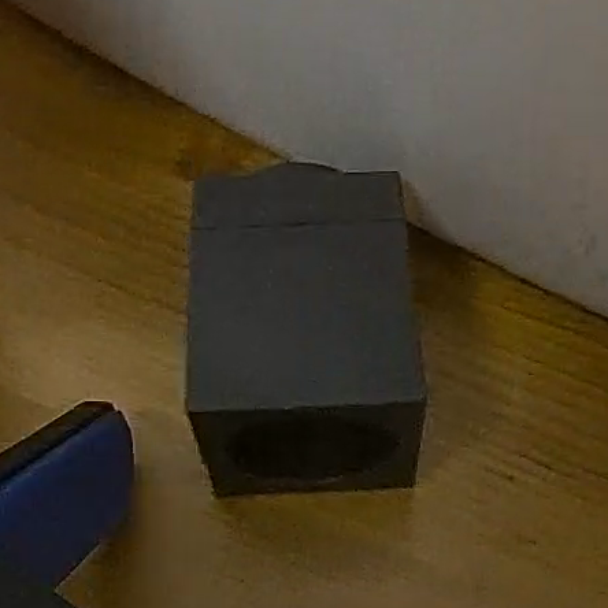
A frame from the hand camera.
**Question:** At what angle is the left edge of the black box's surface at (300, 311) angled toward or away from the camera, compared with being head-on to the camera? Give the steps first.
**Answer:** Normal (right, down, forward): [-0.03, -0.50, -0.86]
Result: 2° away.

